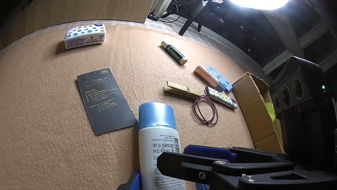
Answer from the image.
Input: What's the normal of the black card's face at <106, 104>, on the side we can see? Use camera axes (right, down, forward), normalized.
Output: [0.42, -0.58, -0.70]
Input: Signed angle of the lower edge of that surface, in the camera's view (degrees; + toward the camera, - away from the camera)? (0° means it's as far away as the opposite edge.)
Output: 33
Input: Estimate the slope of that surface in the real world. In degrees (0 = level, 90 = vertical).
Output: 1°
